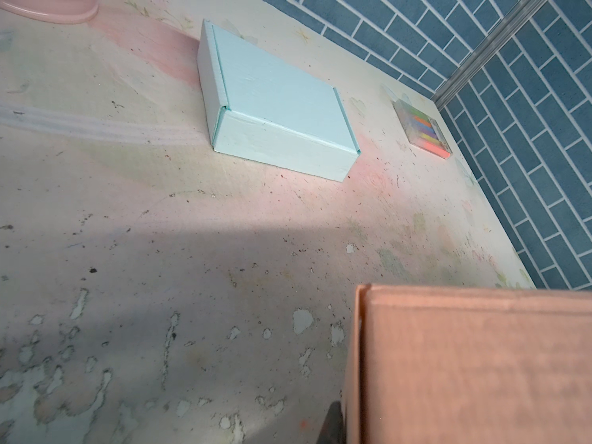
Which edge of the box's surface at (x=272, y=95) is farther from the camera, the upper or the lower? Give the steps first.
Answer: Normal (right, down, forward): [0.45, -0.52, -0.73]
Result: upper
